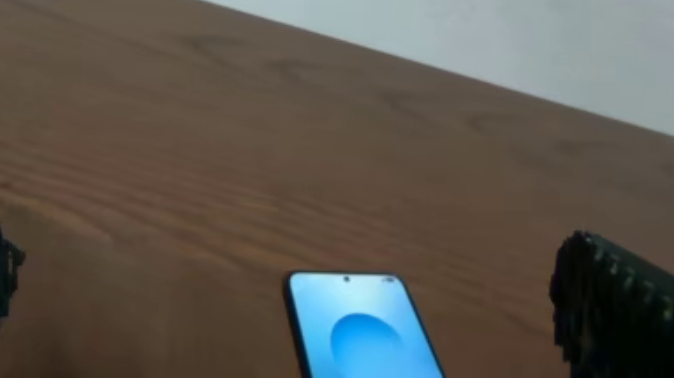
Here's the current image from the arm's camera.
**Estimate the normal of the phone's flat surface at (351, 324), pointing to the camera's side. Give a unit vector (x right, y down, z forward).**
(0.32, -0.72, -0.61)

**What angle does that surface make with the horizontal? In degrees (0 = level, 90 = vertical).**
2 deg

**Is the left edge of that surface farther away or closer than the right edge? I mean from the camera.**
Closer

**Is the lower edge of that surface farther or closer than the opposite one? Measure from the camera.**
Closer

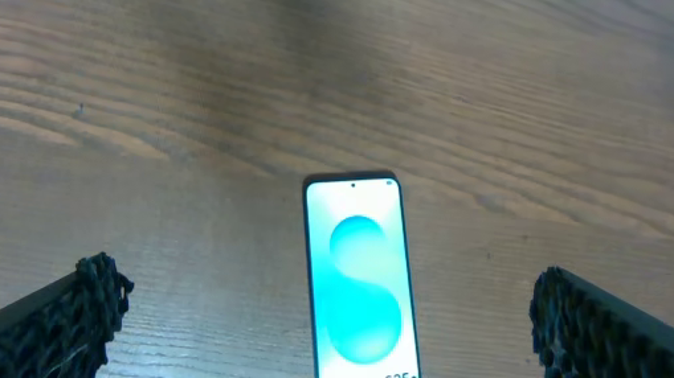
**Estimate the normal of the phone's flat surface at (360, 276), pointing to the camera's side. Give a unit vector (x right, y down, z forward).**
(0.22, -0.10, -0.97)

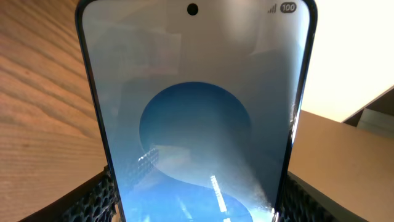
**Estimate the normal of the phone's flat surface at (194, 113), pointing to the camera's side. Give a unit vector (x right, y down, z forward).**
(-0.07, 0.39, -0.92)

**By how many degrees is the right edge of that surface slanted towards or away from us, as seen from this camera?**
Towards by 5 deg

